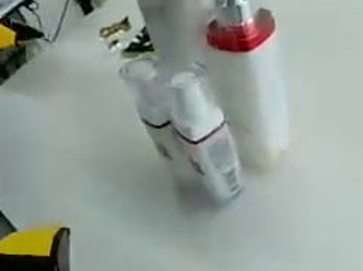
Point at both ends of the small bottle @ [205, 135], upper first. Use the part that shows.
[180, 71] and [230, 199]
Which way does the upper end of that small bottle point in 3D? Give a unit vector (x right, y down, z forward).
x=-0.32, y=-0.73, z=-0.61
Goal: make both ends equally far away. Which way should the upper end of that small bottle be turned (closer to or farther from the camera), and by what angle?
Turn it farther from the camera by 41 degrees.
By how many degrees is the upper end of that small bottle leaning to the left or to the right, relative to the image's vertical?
Left by 21 degrees.
